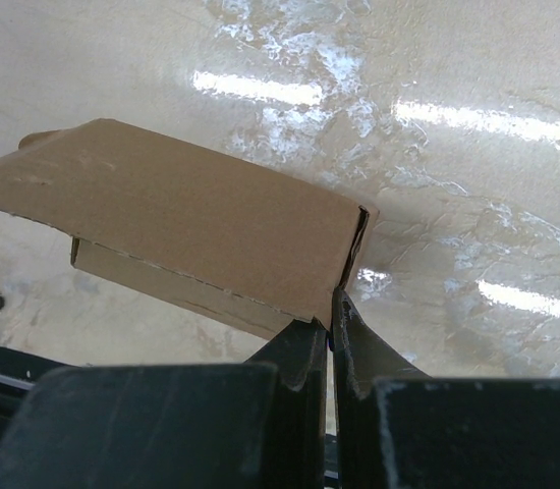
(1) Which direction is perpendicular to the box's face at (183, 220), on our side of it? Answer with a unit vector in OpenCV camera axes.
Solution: [0.12, -0.73, -0.67]
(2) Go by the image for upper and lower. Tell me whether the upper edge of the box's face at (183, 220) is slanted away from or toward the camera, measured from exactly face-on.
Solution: Away.
